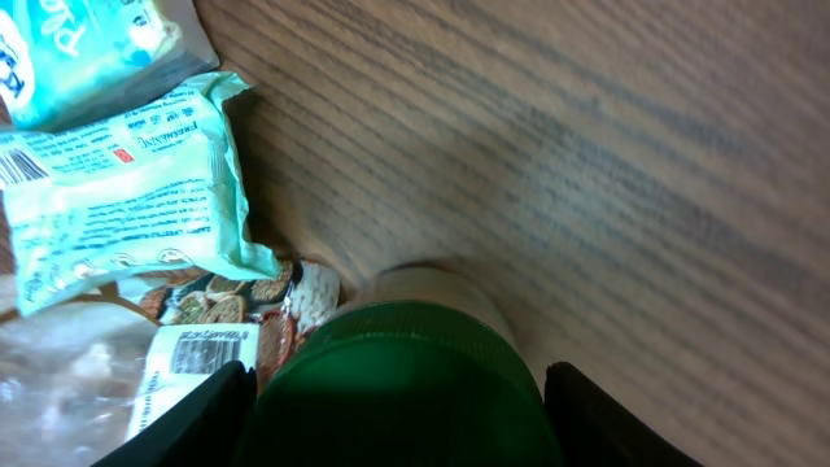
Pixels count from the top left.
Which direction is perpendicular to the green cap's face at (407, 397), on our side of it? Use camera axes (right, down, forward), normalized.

x=-0.01, y=0.01, z=-1.00

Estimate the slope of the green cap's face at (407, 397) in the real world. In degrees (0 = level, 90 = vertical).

8°.

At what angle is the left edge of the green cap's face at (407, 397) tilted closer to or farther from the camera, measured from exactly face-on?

Farther by 2°.

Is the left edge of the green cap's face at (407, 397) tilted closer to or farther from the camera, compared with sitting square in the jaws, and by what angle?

Farther by 1°.

